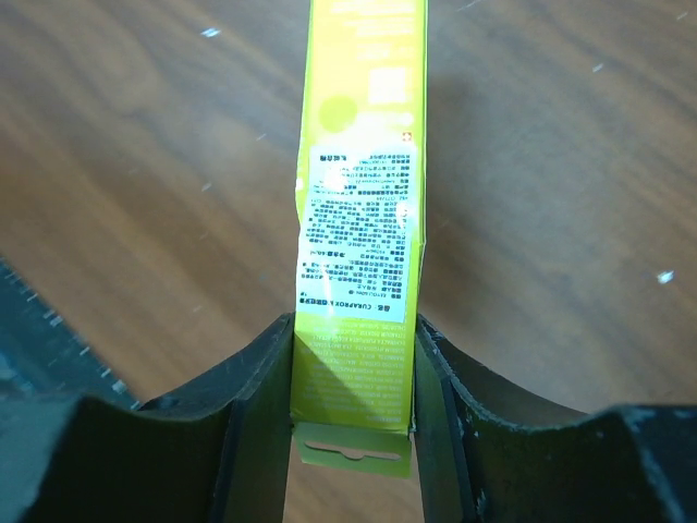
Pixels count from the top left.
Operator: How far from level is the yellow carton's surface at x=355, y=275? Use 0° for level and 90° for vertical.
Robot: 20°
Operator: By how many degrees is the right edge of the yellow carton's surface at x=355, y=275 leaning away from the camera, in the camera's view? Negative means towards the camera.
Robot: -10
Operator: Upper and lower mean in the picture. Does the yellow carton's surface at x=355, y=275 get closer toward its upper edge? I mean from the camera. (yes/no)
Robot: No
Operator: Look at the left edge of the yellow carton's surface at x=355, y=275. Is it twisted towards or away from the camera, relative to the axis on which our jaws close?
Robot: Away from the camera
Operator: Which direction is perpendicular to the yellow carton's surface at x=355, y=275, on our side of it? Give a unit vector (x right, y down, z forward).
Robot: [-0.18, -0.19, -0.96]
